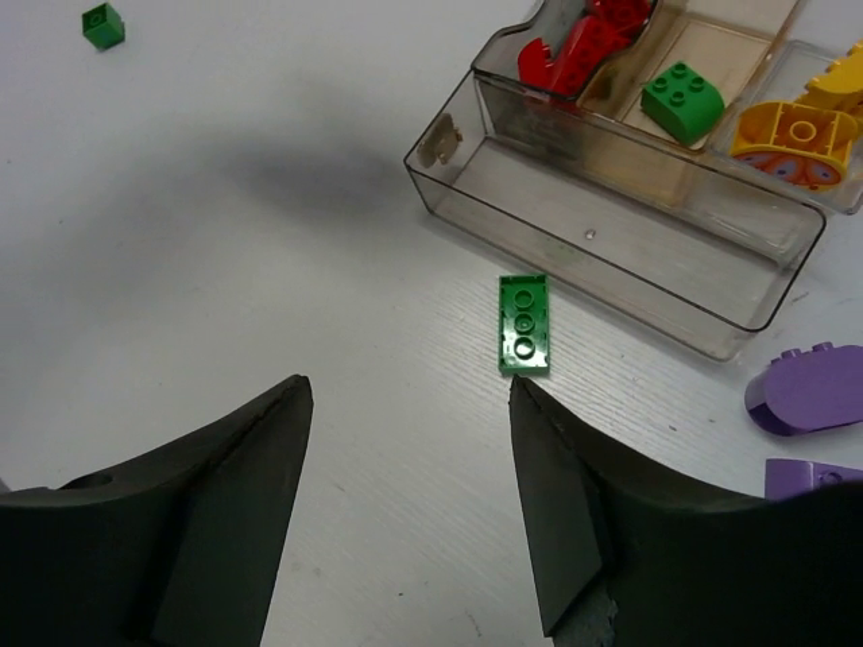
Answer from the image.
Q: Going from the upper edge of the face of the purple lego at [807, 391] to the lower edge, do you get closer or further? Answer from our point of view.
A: closer
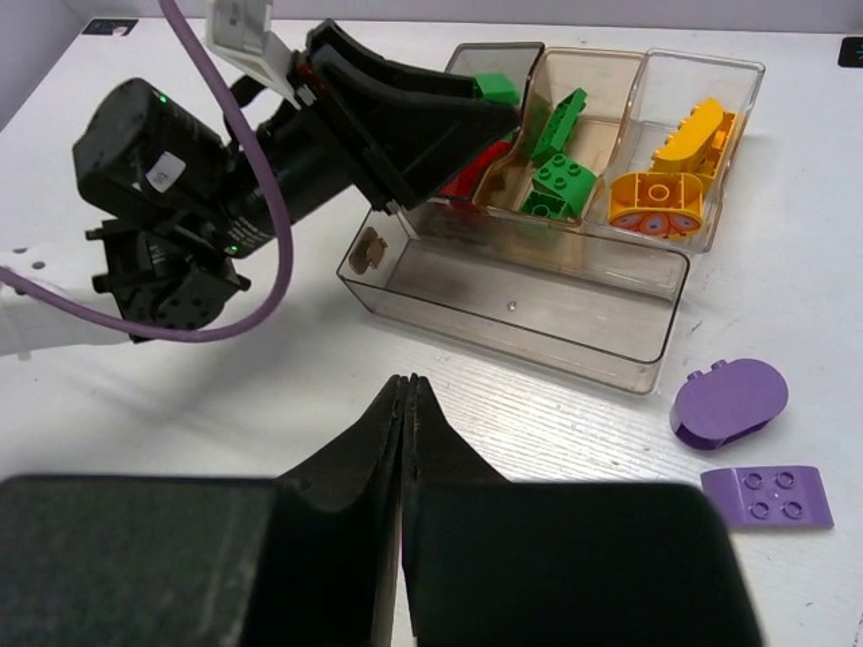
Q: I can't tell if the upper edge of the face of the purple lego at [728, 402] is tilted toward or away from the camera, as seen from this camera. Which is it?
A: away
